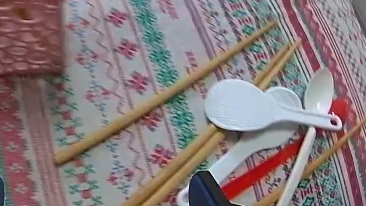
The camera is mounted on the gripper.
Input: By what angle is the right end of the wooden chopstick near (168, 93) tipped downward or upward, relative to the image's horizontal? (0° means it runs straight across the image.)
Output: Up by 32°.
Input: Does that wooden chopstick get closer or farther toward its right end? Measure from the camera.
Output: Farther.
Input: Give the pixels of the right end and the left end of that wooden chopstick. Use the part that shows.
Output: (277, 21) and (55, 162)
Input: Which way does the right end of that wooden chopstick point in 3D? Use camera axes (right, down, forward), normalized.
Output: [0.75, -0.49, 0.44]
